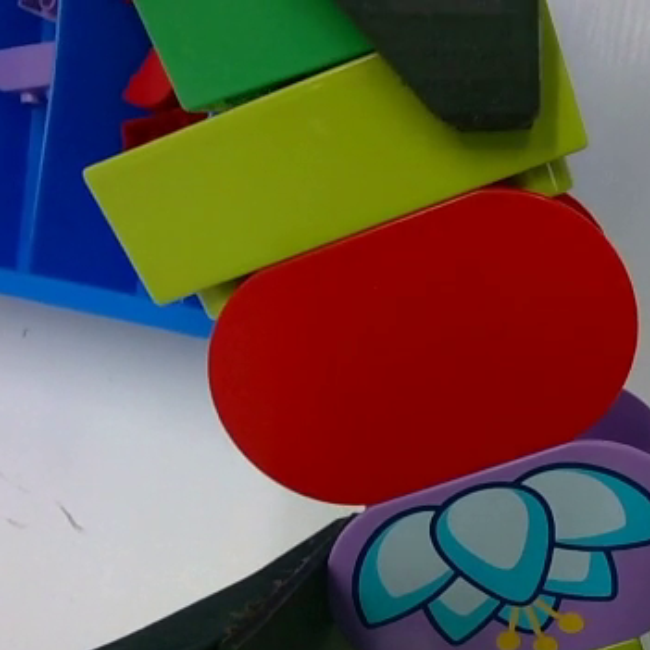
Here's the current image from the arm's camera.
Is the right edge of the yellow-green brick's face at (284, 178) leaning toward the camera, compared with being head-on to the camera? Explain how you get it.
Normal (right, down, forward): (-0.23, 0.28, -0.93)
Result: yes
